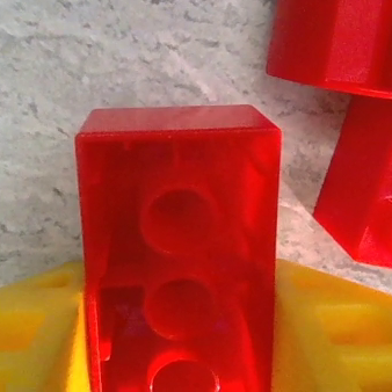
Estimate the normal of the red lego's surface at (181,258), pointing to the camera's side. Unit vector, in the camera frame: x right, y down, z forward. x=0.08, y=0.32, z=-0.94
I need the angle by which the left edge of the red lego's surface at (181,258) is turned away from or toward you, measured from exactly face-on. 3° toward me.
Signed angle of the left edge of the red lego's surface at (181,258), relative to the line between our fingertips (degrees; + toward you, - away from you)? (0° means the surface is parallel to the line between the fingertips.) 2
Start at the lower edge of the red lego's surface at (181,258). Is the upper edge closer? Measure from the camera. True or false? True.
